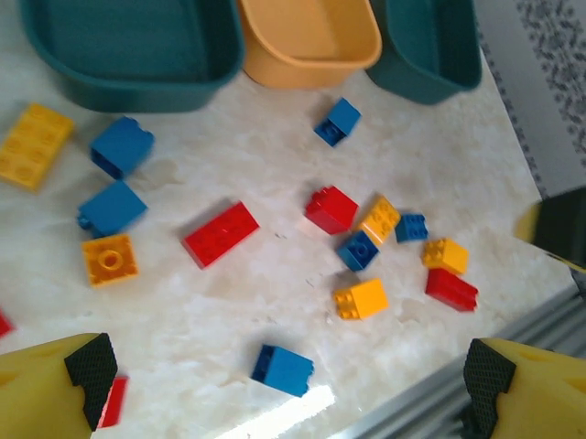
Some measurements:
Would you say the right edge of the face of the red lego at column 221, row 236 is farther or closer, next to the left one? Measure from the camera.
Farther.
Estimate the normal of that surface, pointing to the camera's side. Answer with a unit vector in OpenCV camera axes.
x=0.41, y=-0.27, z=-0.87
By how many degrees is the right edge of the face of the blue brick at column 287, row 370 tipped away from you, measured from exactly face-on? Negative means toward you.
26
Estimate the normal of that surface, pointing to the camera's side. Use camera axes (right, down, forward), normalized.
x=0.44, y=-0.24, z=-0.87
